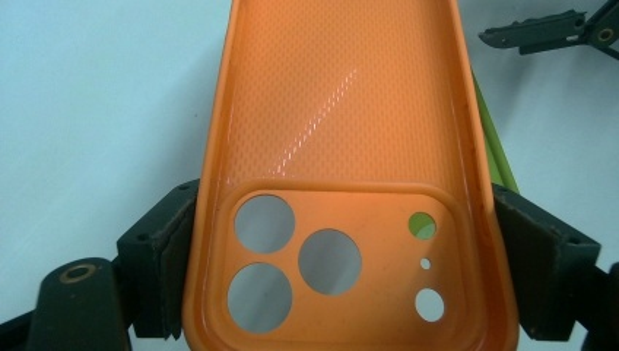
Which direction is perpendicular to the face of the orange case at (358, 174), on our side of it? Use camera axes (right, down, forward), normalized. [-0.01, -0.37, -0.93]
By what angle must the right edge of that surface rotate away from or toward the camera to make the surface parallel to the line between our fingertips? 0°.
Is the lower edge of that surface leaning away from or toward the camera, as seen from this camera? Toward the camera.
